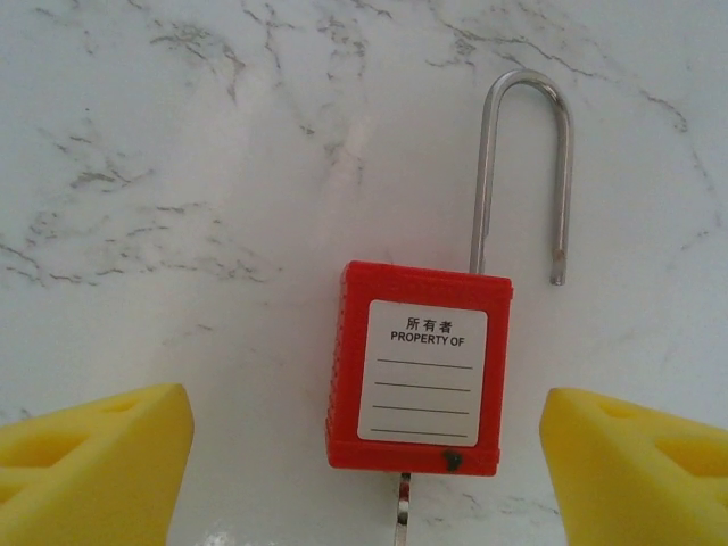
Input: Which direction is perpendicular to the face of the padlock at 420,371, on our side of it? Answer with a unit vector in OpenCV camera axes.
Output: [0.12, -0.05, -0.99]
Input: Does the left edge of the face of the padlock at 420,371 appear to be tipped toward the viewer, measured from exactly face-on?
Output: Yes.
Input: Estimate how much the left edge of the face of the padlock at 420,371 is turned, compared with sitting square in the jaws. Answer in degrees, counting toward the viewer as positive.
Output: 8
